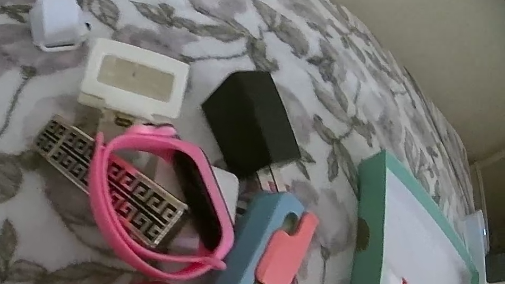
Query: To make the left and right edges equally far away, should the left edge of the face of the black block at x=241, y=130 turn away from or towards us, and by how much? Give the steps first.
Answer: Normal (right, down, forward): [-0.69, 0.20, -0.70]
Result: turn it 46 degrees towards us
